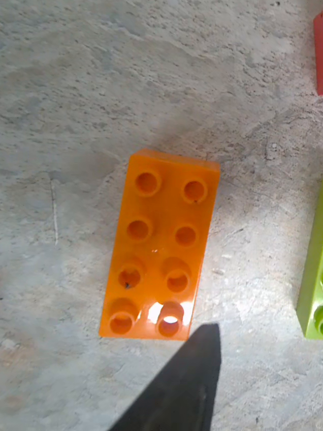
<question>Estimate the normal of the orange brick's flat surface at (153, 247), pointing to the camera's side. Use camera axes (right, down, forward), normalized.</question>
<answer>(-0.17, 0.26, -0.95)</answer>
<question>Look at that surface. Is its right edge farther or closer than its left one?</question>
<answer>Closer.</answer>
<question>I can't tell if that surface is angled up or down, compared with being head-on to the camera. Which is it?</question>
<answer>Down.</answer>
